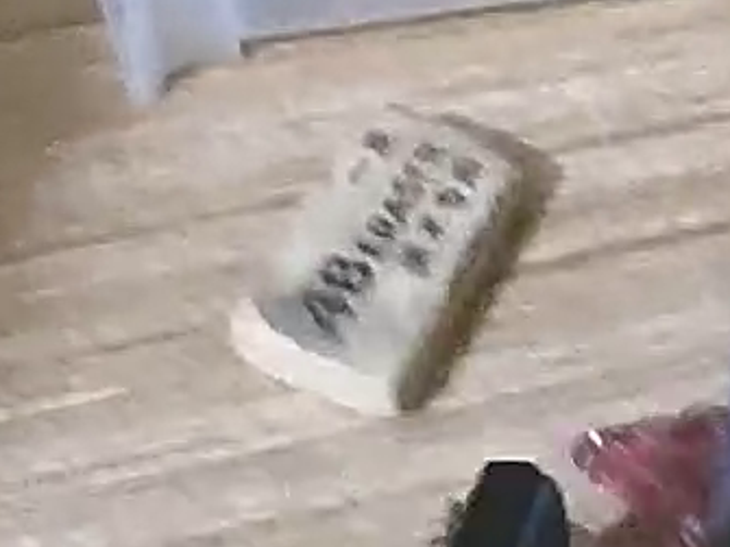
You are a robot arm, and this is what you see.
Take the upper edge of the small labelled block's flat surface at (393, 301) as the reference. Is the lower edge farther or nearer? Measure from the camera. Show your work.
Normal (right, down, forward): [-0.10, -0.57, -0.81]
Result: Nearer

